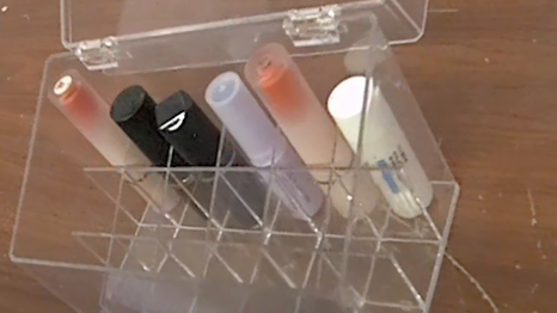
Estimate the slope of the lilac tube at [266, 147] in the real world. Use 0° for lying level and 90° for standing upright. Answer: 75 degrees
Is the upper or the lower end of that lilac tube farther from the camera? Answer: the lower end
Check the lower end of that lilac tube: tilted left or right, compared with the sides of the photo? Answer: right
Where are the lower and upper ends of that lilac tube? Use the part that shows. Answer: [320, 215] and [213, 79]
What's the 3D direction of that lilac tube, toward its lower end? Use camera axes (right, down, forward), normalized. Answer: [0.57, 0.68, 0.46]
